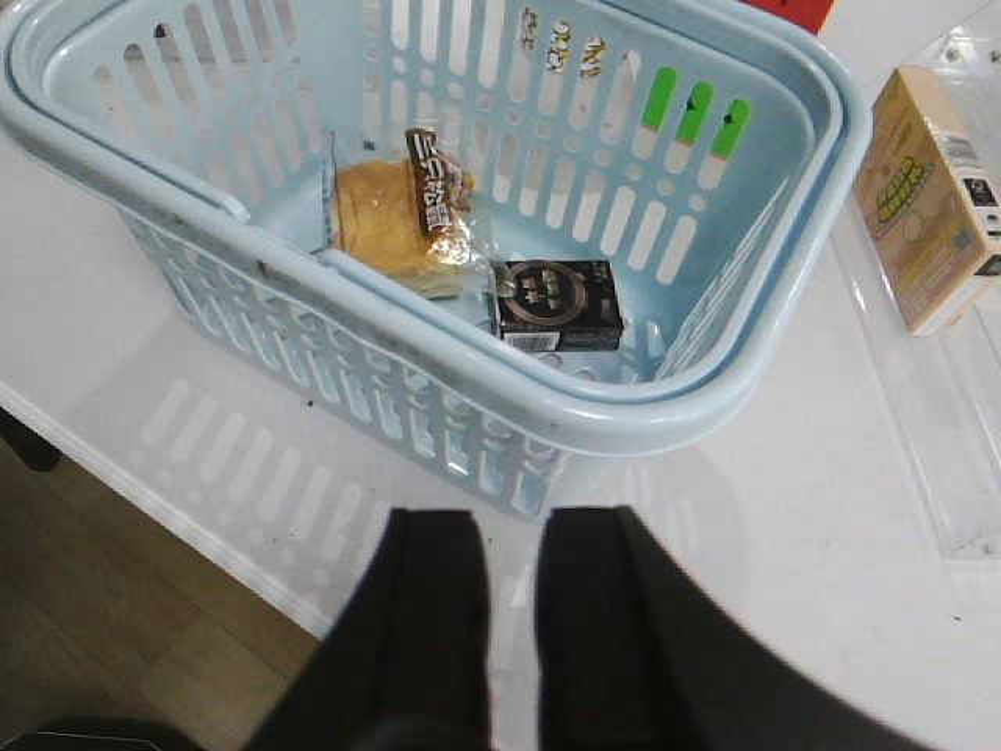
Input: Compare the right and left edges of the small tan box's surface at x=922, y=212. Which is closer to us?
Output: right
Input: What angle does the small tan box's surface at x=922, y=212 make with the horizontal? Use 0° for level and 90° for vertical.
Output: 89 degrees
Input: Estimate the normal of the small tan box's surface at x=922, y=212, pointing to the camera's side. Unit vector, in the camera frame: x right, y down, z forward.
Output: x=-0.99, y=-0.01, z=-0.12
